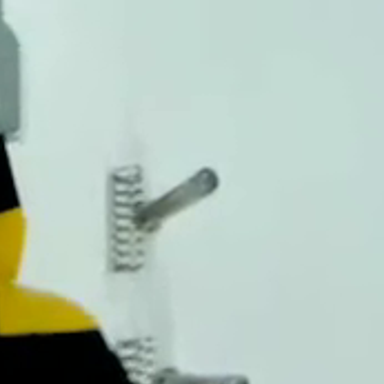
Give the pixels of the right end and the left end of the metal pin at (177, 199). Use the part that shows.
(216, 174) and (137, 224)
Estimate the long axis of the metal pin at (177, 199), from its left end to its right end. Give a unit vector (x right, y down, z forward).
x=0.52, y=-0.32, z=-0.80
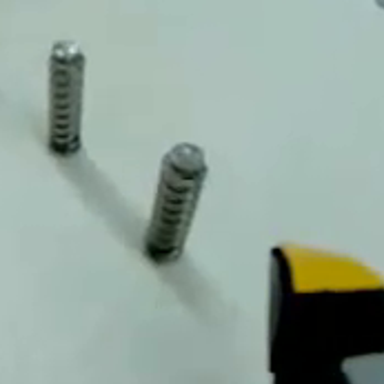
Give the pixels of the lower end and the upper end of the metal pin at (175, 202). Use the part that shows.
(159, 261) and (190, 143)
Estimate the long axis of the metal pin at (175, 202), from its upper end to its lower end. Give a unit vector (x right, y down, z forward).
x=-0.17, y=0.64, z=0.75
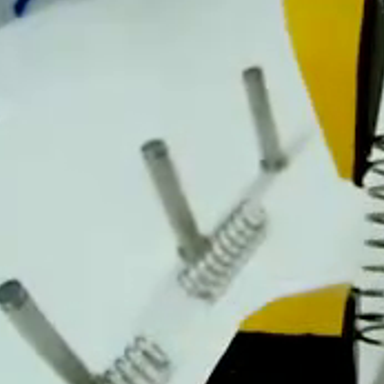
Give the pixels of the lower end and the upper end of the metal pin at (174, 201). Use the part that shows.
(199, 260) and (151, 141)
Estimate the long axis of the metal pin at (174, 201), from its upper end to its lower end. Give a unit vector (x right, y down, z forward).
x=0.28, y=0.79, z=0.55
